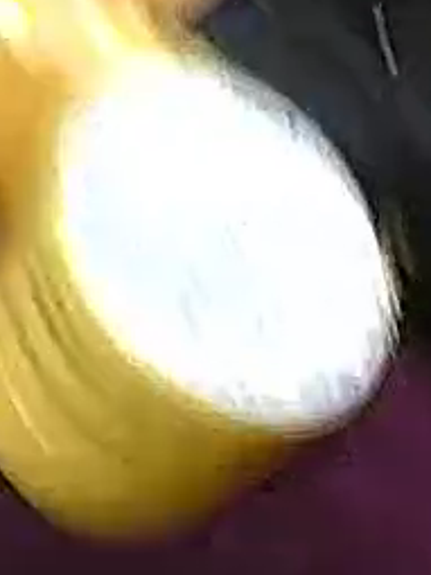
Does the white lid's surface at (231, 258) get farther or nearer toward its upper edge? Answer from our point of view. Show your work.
Normal (right, down, forward): [0.47, -0.46, -0.75]
Result: farther
